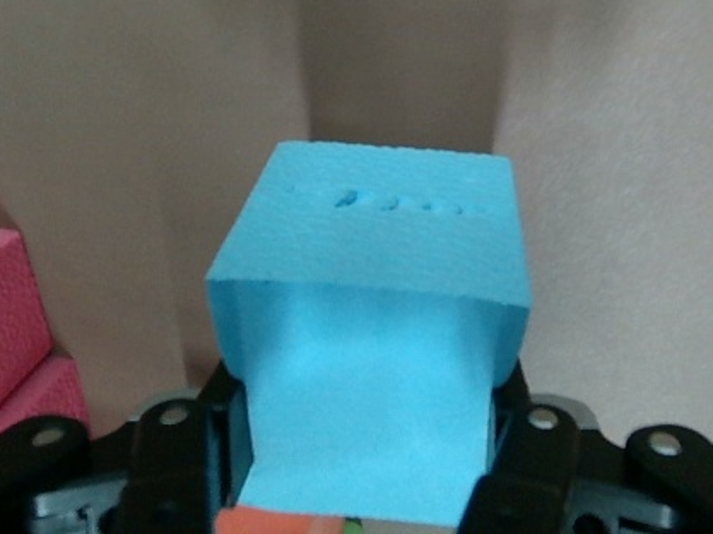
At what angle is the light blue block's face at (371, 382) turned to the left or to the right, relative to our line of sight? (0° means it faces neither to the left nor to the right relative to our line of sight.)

4 deg left

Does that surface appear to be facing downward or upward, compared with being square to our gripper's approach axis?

down

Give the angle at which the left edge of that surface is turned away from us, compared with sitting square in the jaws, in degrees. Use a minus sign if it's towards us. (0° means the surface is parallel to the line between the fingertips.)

0

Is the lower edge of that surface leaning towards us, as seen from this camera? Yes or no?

no

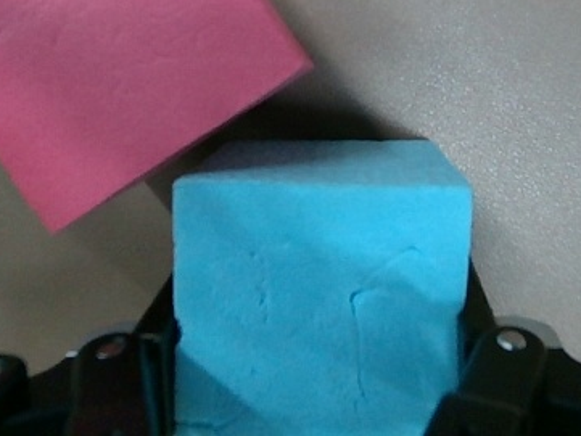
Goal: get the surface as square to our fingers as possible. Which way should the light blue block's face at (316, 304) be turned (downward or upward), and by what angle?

turn it 6 deg down

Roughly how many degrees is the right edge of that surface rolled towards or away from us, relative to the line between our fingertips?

3 deg away

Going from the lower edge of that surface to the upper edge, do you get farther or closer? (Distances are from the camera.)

closer

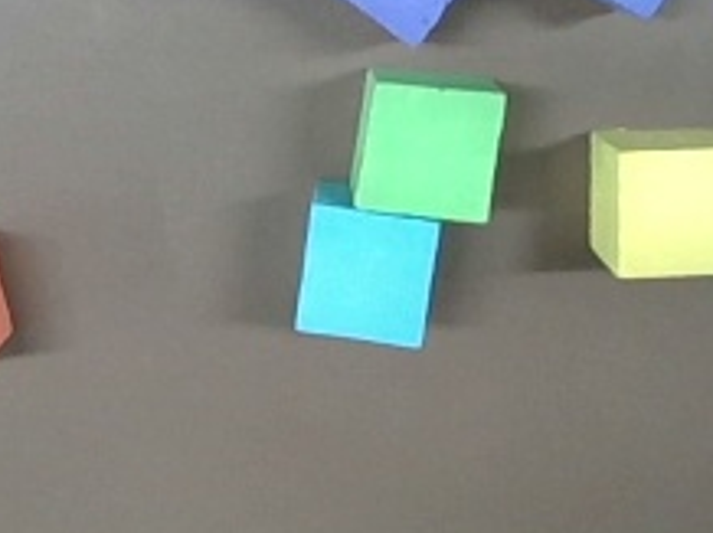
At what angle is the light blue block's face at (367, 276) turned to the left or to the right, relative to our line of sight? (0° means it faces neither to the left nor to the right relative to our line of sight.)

2 deg right

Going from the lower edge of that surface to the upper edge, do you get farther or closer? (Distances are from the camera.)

closer

